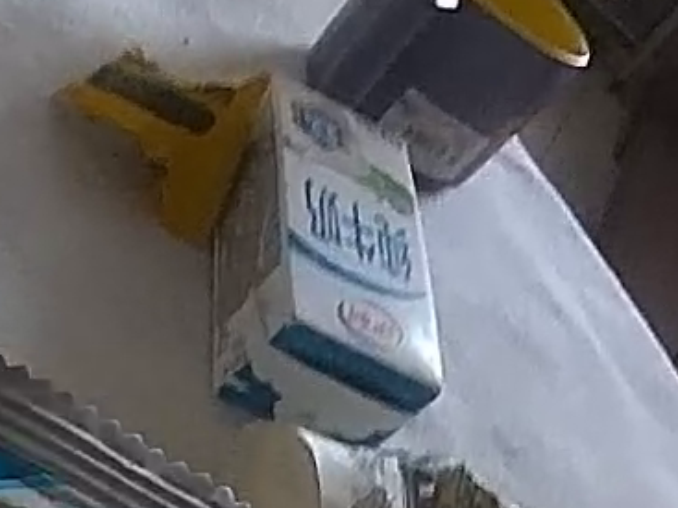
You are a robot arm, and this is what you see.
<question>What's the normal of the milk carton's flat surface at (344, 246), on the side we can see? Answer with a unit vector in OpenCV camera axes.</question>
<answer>(0.60, -0.60, -0.53)</answer>
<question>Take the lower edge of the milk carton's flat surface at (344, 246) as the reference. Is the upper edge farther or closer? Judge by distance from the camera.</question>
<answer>Farther.</answer>
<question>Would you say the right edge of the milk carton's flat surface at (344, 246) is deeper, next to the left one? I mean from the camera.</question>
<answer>Yes.</answer>
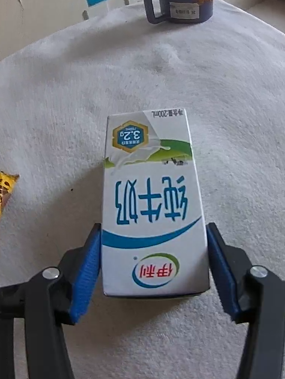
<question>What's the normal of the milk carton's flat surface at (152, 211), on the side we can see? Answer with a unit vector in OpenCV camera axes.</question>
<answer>(-0.14, -0.39, -0.91)</answer>
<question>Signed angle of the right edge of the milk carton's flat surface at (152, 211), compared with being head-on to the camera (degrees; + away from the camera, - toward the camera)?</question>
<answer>-6</answer>
